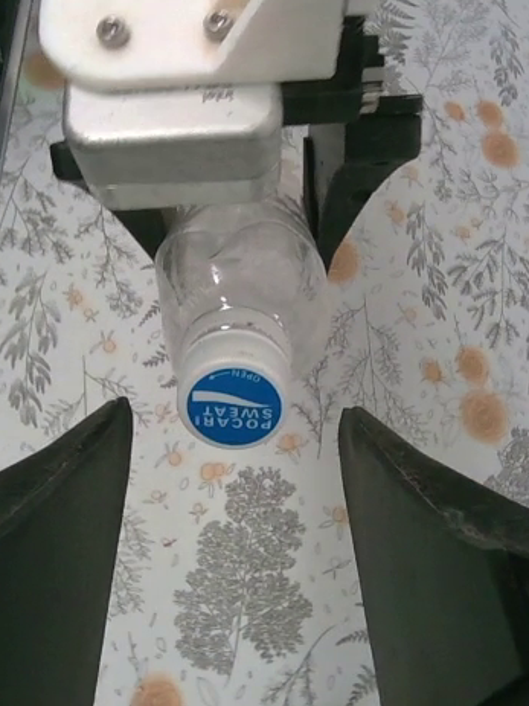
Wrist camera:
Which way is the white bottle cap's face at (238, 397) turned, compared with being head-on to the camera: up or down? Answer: down
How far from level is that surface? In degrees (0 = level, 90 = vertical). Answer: 51 degrees
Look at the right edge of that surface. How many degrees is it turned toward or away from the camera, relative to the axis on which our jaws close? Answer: 0 degrees
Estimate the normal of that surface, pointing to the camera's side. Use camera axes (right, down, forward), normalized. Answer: (0.02, 0.54, -0.84)
